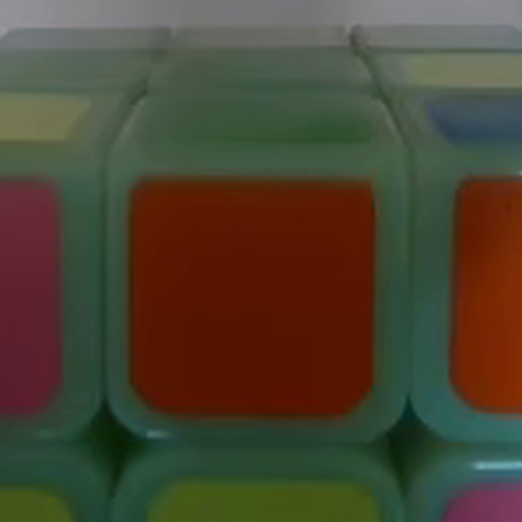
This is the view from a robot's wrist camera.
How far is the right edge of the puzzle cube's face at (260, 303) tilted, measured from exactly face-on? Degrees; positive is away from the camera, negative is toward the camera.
1
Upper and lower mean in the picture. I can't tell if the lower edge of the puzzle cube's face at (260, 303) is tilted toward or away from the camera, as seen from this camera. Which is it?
Away
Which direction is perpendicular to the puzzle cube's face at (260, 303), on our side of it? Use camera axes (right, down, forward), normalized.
x=0.02, y=0.32, z=-0.95
